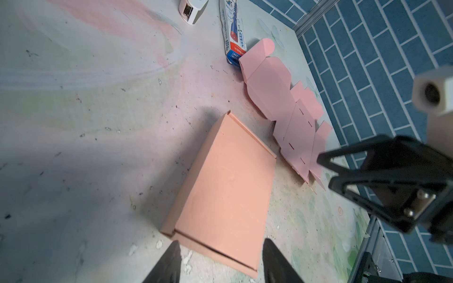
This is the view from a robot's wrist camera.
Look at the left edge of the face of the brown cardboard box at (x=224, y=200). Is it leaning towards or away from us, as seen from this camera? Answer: Towards us
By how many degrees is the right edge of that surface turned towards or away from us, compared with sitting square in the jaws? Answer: 34° away from us
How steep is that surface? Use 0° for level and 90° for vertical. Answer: 1°
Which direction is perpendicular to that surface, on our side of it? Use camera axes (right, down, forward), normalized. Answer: (0.59, -0.35, -0.73)
